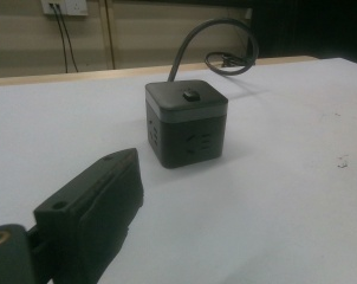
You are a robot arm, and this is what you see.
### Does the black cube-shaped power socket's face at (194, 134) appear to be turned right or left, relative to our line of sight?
Right.

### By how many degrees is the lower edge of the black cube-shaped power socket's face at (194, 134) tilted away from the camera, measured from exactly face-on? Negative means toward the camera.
32

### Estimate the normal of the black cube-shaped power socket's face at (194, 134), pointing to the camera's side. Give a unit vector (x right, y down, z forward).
(0.33, 0.51, -0.79)

